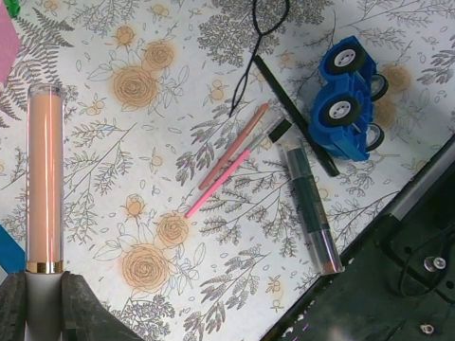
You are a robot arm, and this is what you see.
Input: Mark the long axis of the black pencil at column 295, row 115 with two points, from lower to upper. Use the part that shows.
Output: column 335, row 176 and column 255, row 55
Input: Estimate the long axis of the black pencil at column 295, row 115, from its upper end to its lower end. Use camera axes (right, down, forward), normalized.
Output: (0.50, 0.85, -0.16)
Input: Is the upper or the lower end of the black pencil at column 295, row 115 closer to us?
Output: lower
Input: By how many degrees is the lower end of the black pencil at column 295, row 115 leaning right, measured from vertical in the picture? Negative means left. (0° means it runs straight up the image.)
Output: 34
